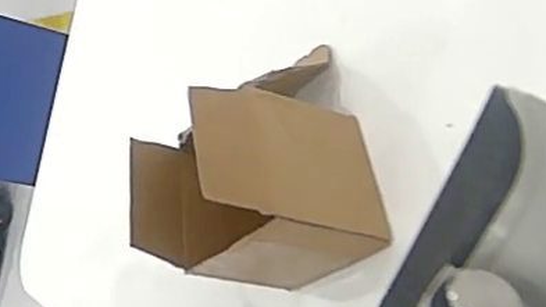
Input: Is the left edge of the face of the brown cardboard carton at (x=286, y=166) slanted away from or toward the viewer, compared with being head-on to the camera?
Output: Toward the viewer
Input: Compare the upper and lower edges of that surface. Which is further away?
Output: The upper edge
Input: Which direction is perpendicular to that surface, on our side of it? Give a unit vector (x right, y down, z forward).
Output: [0.55, -0.47, -0.69]
